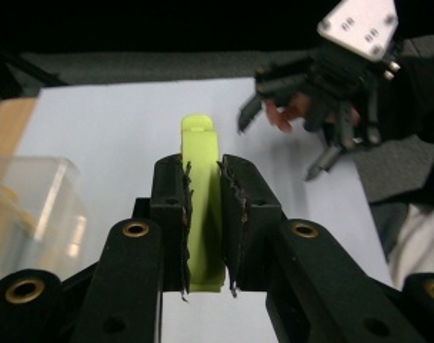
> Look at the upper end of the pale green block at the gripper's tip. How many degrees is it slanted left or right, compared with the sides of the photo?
Left by 4 degrees
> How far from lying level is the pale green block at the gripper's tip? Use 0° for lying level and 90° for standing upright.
15 degrees
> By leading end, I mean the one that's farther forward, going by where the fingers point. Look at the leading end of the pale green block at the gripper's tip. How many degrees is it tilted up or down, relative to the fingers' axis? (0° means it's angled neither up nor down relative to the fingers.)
Up by 53 degrees
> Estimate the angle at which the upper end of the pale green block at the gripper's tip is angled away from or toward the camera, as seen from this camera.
Away from the camera by 15 degrees
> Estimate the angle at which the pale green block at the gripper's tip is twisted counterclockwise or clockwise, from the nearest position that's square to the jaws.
Counterclockwise by 2 degrees
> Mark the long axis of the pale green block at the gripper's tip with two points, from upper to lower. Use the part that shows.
(199,114) and (209,291)
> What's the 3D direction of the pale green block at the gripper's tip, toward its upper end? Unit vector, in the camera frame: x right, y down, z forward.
x=-0.07, y=-0.94, z=0.33
